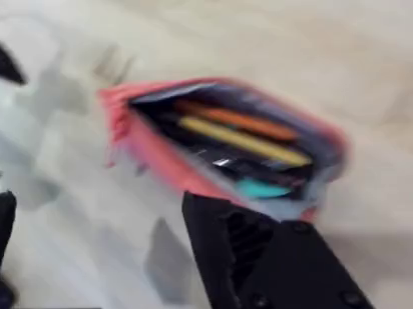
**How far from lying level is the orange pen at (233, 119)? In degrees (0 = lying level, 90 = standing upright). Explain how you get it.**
Ends: right (298, 136); left (174, 103)
Axis, left to right (right, down, forward): [0.95, 0.30, -0.09]
Up: [-0.17, -0.18, -0.97]
Result: 8 degrees

